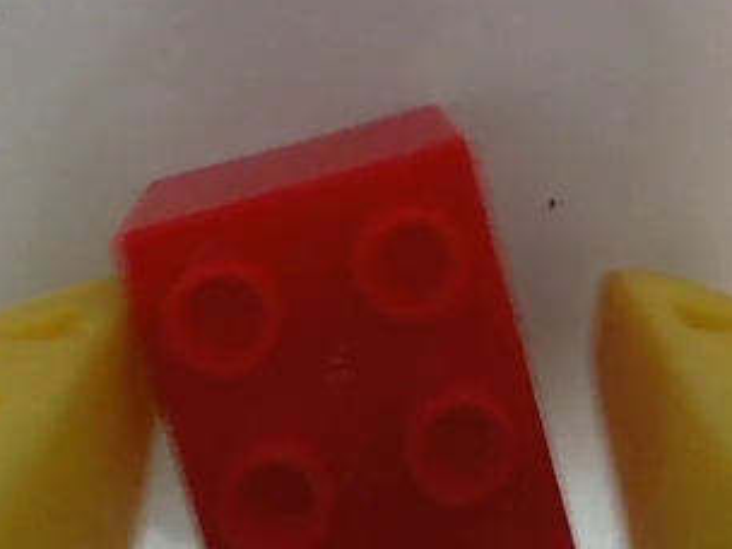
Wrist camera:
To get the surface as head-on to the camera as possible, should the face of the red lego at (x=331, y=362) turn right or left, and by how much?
turn it right by 2 degrees

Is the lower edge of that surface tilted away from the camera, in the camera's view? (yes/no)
yes

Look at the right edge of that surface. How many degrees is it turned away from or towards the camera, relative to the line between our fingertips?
away from the camera by 1 degree

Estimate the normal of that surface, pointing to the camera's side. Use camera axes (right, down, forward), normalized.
(0.00, 0.32, -0.95)

